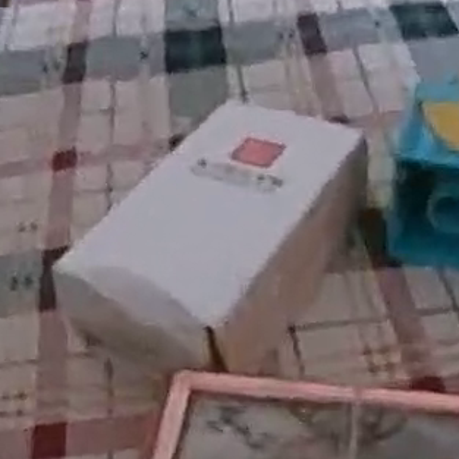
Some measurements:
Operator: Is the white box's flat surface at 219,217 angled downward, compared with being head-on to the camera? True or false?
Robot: false
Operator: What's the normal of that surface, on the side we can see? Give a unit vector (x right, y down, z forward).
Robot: x=-0.05, y=-0.77, z=-0.63
